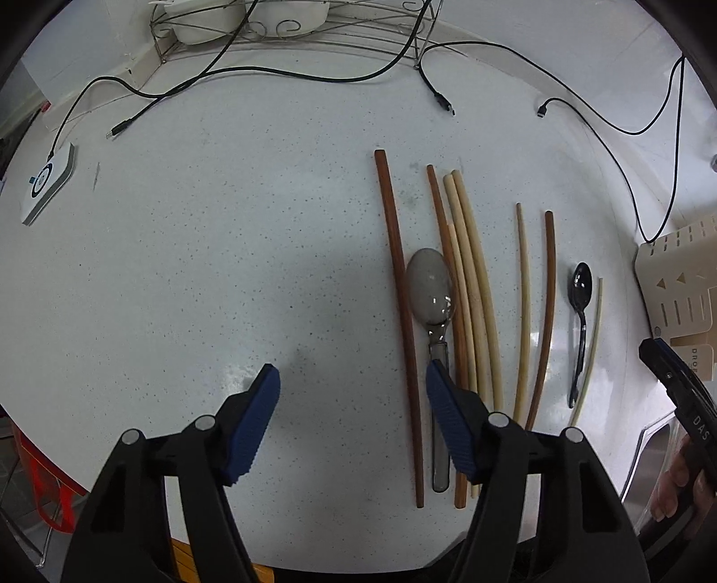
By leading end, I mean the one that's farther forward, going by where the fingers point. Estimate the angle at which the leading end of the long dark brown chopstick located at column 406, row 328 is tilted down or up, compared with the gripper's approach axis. up by 67 deg
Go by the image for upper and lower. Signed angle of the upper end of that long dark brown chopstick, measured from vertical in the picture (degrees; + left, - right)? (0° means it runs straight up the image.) 6
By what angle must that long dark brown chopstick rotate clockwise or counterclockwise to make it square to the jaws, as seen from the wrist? turn it clockwise by 7 deg
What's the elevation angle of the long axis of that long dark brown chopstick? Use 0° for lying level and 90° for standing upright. 0 deg
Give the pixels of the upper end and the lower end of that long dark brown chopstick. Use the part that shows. column 379, row 149 and column 419, row 508
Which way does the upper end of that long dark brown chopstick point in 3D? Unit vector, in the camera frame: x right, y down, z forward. [-0.11, -0.98, 0.17]
